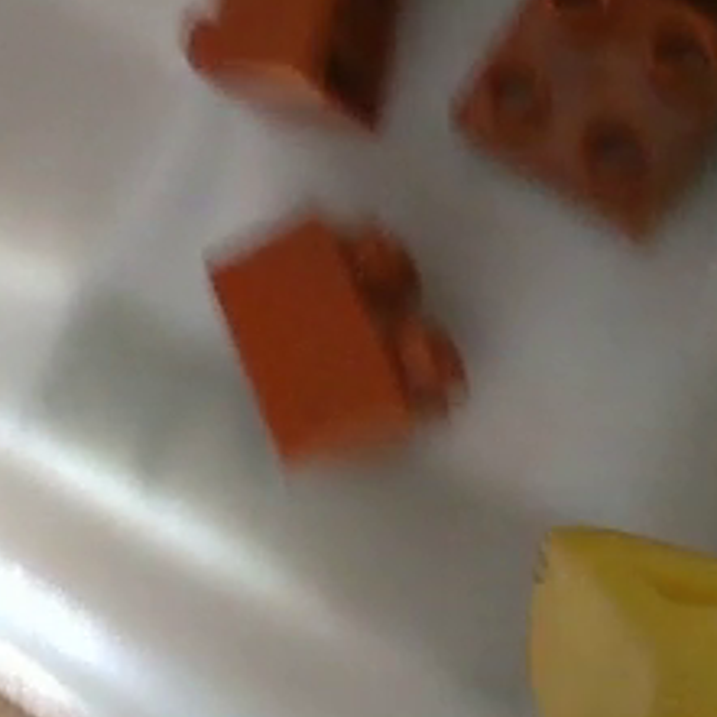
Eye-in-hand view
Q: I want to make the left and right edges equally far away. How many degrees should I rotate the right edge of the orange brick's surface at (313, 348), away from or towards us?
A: turn it away from us by 19 degrees
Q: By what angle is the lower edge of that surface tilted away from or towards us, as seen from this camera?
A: towards by 4 degrees
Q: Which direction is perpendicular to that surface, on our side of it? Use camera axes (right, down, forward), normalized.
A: [-0.29, -0.05, -0.95]
